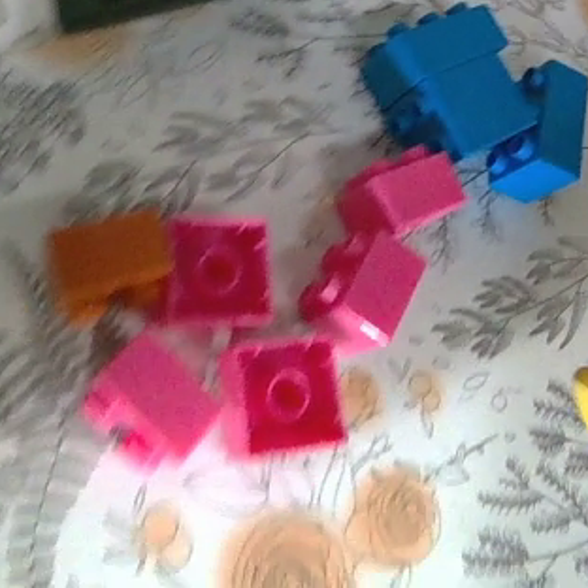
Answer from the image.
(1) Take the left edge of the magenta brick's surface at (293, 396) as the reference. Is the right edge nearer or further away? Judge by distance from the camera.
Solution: further away
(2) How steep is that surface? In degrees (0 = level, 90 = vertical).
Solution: 2°
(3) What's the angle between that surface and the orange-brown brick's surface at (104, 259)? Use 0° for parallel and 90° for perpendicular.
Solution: 2°
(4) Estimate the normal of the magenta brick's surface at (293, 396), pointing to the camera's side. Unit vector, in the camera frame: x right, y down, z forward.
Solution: x=0.35, y=-0.20, z=-0.92
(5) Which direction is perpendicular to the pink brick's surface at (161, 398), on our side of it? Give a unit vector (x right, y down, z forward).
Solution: x=0.36, y=-0.17, z=-0.92
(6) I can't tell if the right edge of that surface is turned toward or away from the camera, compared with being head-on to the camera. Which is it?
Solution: away
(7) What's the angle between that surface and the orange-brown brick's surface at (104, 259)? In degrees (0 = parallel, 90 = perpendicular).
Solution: 1°
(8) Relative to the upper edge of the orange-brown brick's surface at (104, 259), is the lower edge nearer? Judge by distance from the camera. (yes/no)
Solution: yes
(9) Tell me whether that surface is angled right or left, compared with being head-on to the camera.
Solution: right
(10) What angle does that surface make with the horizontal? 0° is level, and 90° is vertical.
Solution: 1°
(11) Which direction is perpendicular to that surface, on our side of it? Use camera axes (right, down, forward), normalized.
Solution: x=0.37, y=-0.19, z=-0.91
